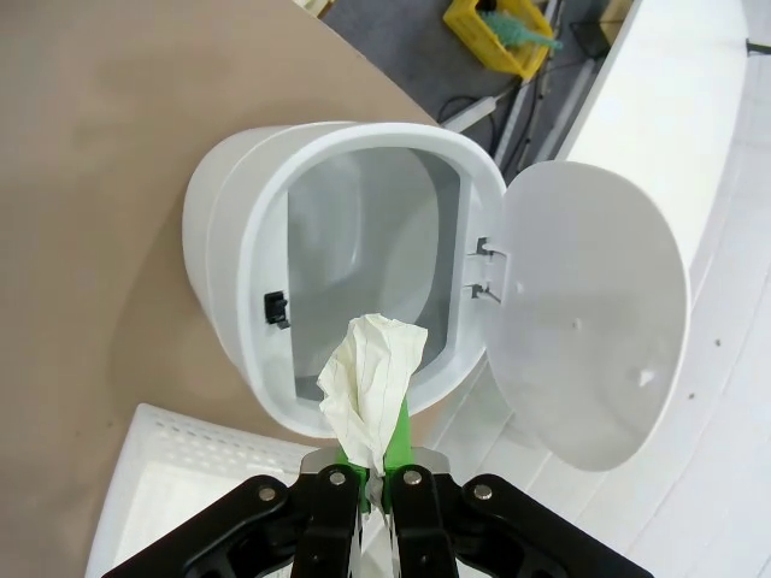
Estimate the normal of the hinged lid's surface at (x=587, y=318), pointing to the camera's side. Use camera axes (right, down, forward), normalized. x=-0.95, y=0.01, z=-0.30
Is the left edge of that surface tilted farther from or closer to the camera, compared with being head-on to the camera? farther from the camera
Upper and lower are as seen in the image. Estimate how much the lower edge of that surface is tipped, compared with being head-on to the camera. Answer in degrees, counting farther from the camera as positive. 3
